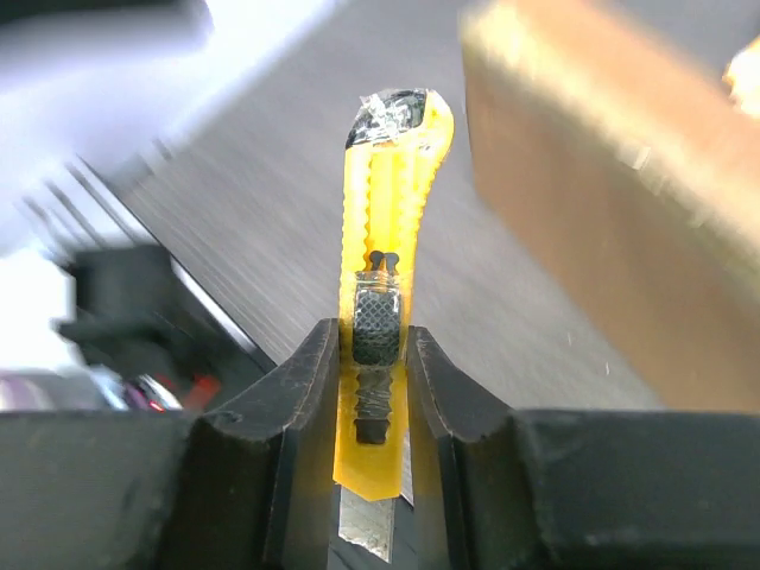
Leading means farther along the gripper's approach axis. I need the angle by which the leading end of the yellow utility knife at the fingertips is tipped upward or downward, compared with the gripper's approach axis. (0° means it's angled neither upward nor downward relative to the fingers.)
40 degrees up
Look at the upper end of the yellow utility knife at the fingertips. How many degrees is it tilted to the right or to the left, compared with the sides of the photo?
4 degrees right
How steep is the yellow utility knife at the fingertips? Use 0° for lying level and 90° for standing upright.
22 degrees
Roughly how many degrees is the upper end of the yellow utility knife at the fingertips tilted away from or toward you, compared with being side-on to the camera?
1 degree toward
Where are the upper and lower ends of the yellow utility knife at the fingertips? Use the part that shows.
<393, 86> and <363, 499>
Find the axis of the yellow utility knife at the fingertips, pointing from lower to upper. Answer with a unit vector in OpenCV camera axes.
(0.07, -1.00, 0.00)
